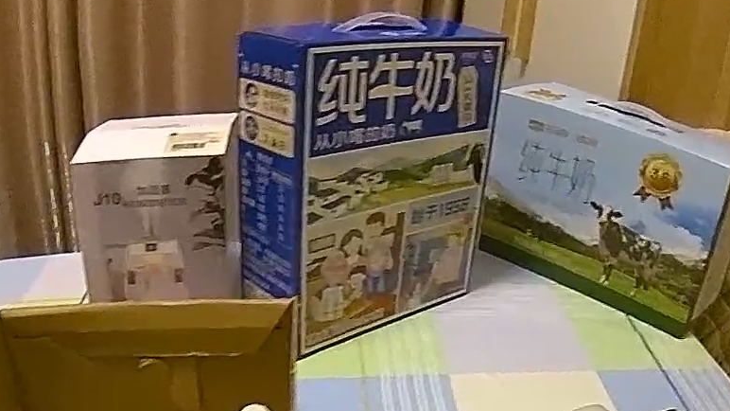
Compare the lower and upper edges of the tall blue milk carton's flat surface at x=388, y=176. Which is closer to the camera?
upper
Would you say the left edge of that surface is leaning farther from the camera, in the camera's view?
no
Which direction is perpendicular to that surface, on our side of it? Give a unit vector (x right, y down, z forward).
(0.63, 0.31, -0.71)
